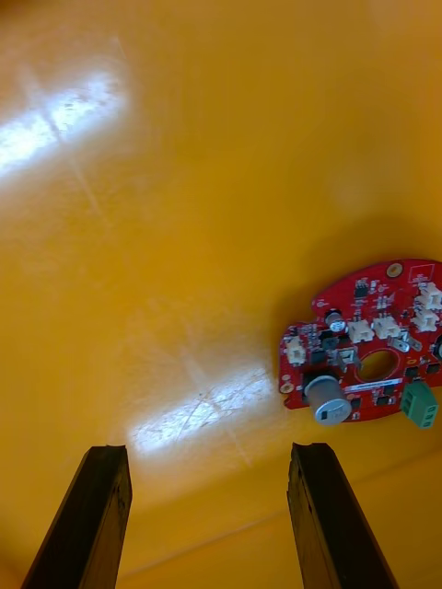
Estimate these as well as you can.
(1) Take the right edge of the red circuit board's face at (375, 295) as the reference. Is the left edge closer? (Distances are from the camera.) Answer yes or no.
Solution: Yes.
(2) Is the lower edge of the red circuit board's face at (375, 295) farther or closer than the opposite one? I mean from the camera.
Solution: Farther.
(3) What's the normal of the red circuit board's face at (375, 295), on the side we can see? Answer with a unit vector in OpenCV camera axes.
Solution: [0.14, 0.51, -0.85]
